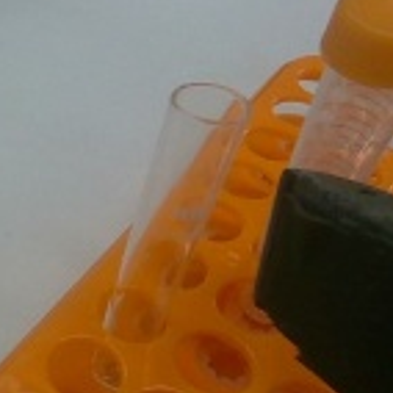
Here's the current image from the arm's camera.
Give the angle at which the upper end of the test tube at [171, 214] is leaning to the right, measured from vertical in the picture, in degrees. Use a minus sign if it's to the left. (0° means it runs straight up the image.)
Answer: 20
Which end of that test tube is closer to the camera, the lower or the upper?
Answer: the upper end
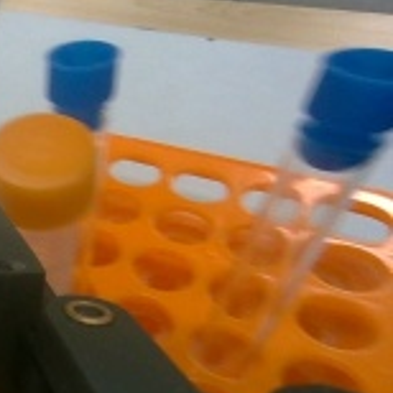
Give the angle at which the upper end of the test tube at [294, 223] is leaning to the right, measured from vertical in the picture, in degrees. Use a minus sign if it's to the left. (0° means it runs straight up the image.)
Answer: 27
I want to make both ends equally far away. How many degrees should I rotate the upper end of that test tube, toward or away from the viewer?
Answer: turn it 43° away from the viewer
